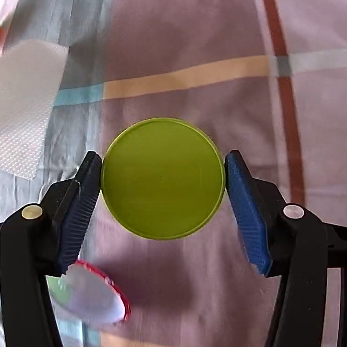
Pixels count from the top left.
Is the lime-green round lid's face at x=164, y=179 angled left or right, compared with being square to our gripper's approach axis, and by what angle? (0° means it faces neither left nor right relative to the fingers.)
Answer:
6 degrees left.
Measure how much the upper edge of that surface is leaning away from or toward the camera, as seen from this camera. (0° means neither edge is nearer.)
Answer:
1 degree toward the camera.
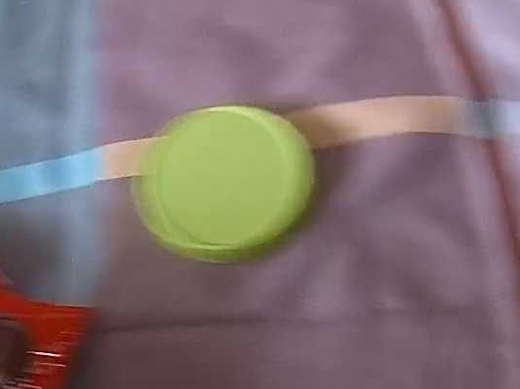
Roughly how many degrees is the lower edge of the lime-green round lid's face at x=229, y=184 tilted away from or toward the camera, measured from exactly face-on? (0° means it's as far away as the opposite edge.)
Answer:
26 degrees toward the camera.
